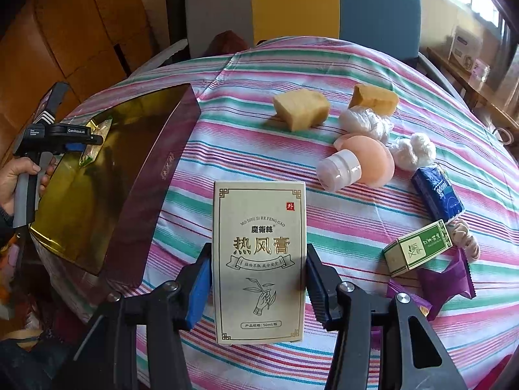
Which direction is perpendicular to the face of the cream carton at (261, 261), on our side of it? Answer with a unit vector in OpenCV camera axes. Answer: (0.02, -0.26, -0.96)
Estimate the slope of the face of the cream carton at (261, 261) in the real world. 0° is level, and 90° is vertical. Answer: 17°.
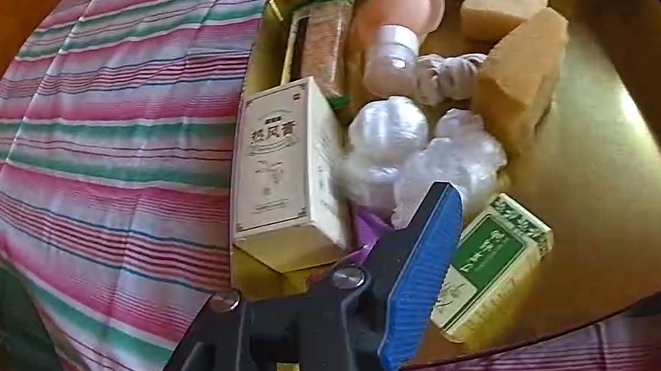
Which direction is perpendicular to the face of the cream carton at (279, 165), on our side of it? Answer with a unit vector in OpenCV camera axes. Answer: (-0.41, -0.47, -0.78)
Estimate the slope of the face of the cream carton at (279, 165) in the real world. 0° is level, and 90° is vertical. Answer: 3°.
